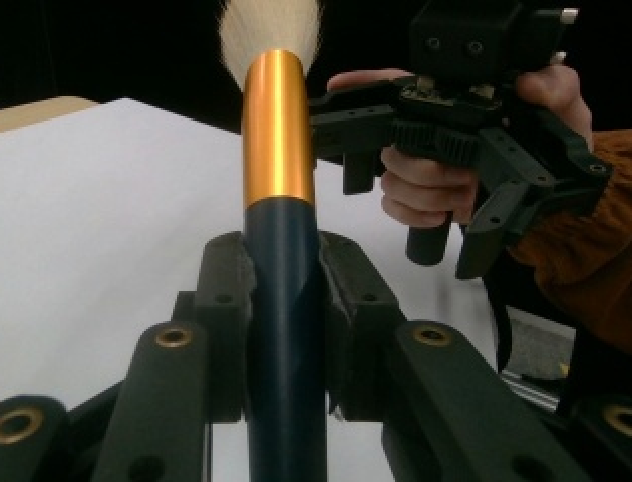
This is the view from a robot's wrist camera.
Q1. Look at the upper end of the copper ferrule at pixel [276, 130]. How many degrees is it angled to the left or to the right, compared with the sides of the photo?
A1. to the left by 1 degree

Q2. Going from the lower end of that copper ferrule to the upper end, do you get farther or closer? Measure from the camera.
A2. farther

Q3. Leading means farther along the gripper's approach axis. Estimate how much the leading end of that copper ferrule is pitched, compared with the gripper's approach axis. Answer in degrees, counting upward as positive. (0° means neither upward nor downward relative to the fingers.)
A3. 45

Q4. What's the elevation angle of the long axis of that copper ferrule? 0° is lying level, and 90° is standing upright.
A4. 30 degrees

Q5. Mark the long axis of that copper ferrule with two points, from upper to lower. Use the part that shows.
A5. [275, 50] and [277, 205]

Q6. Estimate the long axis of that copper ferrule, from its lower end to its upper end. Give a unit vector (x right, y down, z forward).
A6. [-0.05, -0.89, 0.46]

